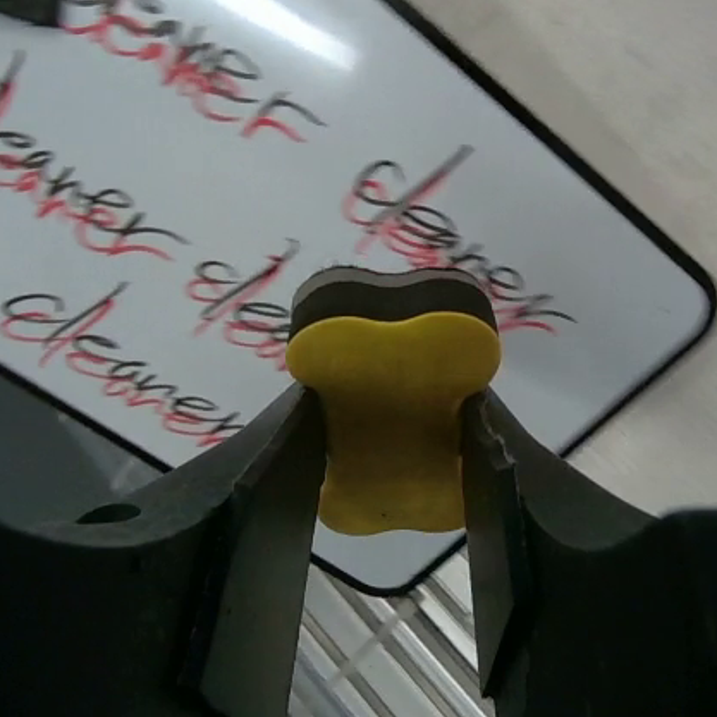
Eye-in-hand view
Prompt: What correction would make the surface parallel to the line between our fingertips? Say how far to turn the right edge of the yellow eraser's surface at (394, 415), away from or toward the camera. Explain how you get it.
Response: Normal (right, down, forward): [0.00, 0.61, -0.79]
Line between the fingertips: [1.00, 0.01, -0.10]
Result: Turn it toward the camera by 5°.

